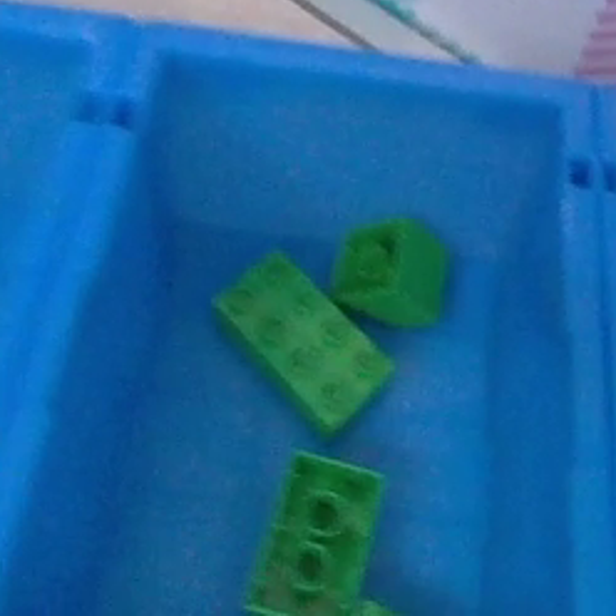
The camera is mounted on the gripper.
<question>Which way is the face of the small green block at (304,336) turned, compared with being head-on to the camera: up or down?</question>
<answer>Up.</answer>
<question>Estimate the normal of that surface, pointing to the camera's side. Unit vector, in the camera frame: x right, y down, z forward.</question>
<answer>(0.03, -0.41, -0.91)</answer>
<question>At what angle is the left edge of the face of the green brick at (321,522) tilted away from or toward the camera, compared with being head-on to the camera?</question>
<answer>Away from the camera by 5°.</answer>
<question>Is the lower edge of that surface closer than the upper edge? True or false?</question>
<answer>True.</answer>
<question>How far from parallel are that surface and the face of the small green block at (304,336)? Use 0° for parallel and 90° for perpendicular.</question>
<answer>8°.</answer>
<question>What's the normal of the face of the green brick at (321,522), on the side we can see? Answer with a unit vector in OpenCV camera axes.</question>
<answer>(-0.10, -0.44, -0.89)</answer>
